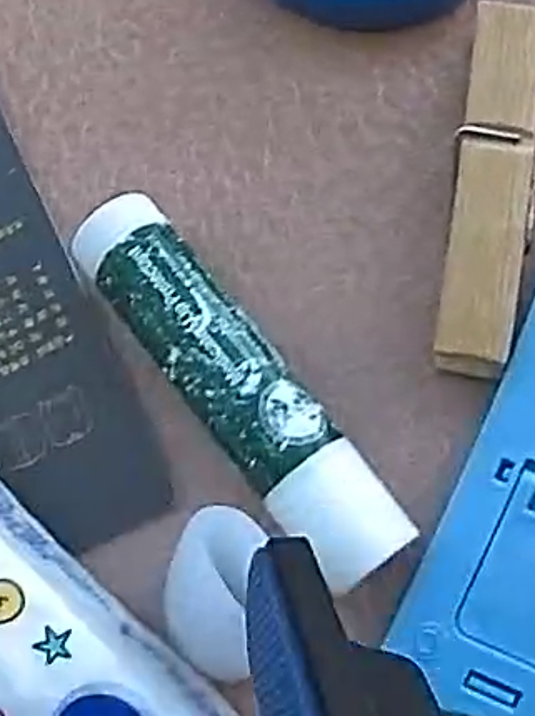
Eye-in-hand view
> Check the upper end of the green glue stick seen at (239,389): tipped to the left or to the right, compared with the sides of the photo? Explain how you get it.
Ends: upper (96,209); lower (380,569)
Result: left
